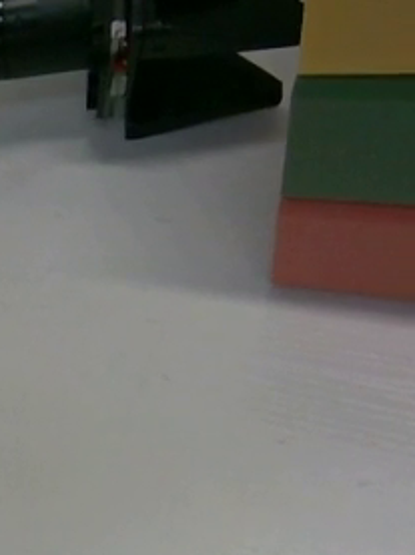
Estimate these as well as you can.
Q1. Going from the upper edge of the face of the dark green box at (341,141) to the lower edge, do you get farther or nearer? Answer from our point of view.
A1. farther

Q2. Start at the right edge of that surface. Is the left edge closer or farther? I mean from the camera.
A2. farther

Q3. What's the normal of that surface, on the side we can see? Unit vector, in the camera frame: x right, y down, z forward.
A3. x=-0.23, y=0.84, z=-0.50

